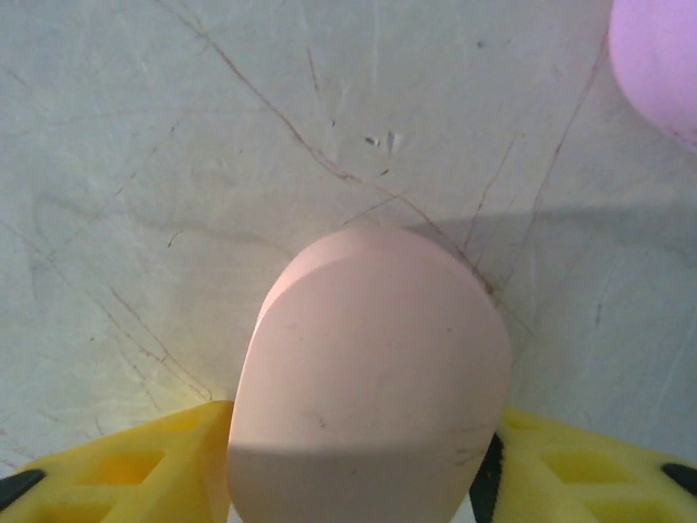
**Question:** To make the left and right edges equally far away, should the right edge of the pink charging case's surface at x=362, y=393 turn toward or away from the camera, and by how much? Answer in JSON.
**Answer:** {"turn": "toward", "degrees": 4}

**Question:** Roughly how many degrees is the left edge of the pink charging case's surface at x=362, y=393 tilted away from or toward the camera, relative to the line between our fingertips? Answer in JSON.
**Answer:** {"direction": "toward", "degrees": 2}

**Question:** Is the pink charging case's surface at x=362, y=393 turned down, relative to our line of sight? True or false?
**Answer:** true

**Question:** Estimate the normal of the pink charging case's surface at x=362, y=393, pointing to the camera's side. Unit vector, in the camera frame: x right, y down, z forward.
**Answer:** (0.04, 0.24, -0.97)

